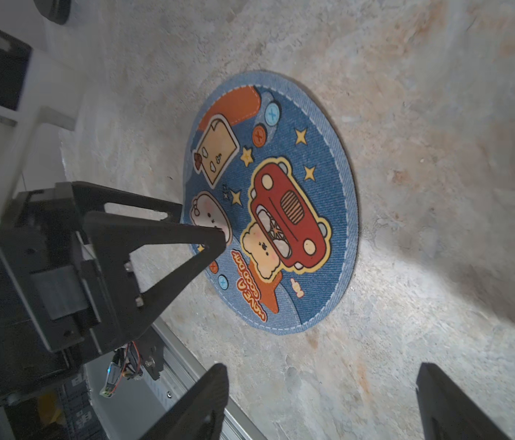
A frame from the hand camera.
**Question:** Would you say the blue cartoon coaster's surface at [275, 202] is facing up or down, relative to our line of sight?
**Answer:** down

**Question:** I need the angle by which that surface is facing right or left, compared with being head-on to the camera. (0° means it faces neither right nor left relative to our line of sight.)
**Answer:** left by 44 degrees

